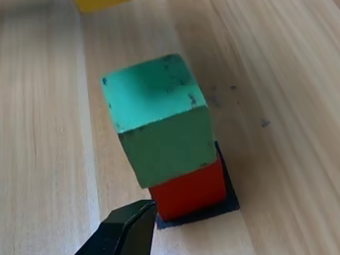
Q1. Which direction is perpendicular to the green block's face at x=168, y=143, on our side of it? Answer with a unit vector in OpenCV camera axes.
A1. (0.29, 0.63, -0.72)

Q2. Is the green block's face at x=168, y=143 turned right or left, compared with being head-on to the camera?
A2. right

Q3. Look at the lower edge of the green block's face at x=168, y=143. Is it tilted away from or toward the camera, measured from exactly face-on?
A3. away from the camera

